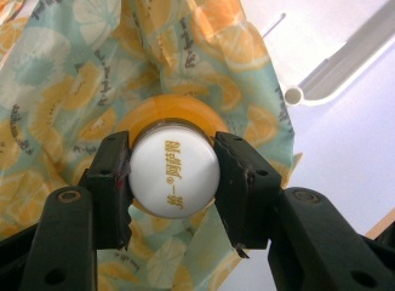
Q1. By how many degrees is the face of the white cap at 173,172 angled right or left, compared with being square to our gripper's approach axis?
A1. 4 deg left

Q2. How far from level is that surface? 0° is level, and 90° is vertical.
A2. 5 deg

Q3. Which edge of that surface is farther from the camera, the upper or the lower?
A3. lower

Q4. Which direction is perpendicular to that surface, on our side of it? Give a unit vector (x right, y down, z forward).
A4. [0.12, 0.18, -0.98]

